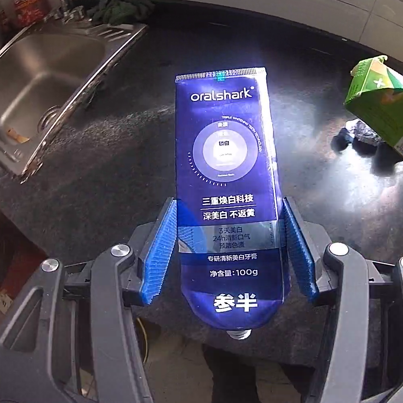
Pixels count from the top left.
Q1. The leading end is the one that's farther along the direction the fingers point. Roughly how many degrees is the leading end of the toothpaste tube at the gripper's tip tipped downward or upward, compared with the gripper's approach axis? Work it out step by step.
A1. Ends: upper (x=221, y=69); lower (x=238, y=336)
Axis, lower to upper (right, down, forward): (-0.04, -0.99, 0.12)
Fingers: (0.09, -0.49, 0.87)
Result: 54 degrees up

